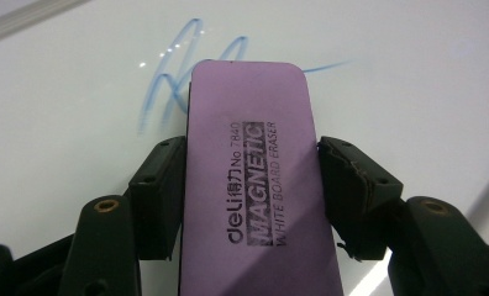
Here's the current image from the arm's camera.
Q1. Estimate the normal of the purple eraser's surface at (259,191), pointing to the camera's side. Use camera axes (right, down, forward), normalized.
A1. [0.10, -0.42, -0.90]

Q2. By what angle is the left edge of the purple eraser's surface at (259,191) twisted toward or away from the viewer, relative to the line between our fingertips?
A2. 2 degrees toward

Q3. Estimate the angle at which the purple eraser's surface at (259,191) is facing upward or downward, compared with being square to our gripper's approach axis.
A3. 42 degrees up

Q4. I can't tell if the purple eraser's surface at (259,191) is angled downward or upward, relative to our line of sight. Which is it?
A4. up

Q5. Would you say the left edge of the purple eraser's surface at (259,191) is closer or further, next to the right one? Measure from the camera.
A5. closer

